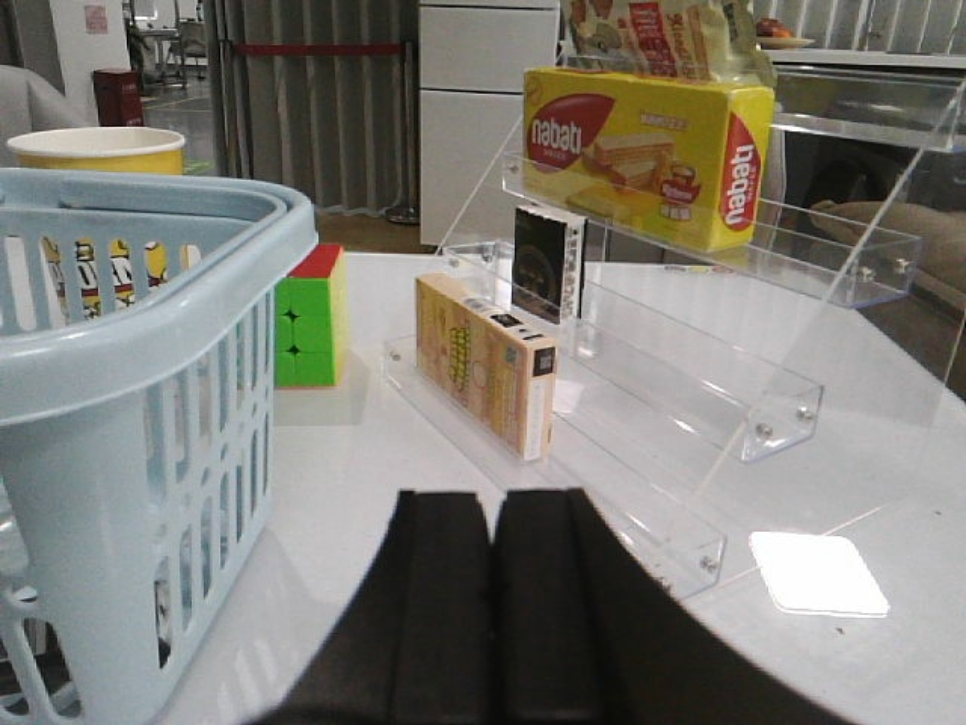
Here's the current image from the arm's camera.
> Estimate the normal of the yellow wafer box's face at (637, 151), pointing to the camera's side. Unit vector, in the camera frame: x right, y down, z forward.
[-0.85, 0.22, -0.49]
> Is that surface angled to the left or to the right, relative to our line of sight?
left
